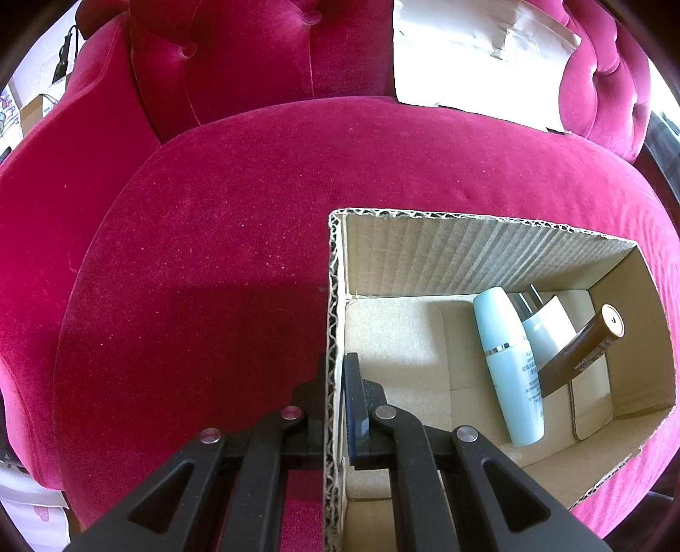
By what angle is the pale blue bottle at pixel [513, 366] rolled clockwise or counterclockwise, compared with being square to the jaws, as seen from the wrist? Counterclockwise by 16 degrees
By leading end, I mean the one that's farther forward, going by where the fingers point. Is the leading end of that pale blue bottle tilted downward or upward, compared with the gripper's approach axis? Upward
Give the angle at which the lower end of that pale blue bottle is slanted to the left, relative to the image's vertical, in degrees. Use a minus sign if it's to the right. -17
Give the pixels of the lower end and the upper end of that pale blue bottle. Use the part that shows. [531, 444] and [485, 290]
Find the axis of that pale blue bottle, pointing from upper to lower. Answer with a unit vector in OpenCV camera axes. x=0.22, y=0.86, z=-0.47
